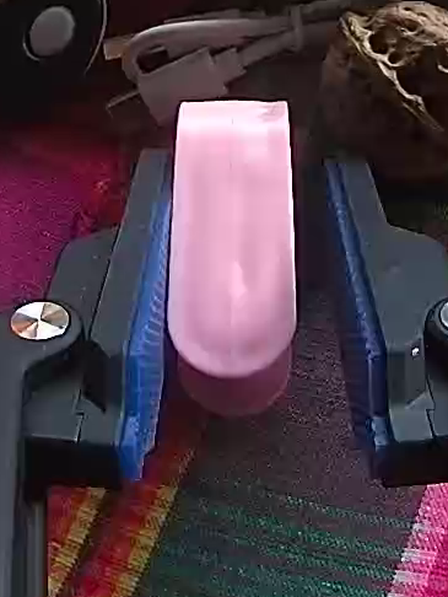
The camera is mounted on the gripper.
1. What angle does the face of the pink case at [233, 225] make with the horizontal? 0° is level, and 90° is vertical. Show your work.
Normal (right, down, forward): x=-0.12, y=-0.31, z=-0.94
Up: x=-0.09, y=-0.26, z=-0.96
Result: 3 degrees
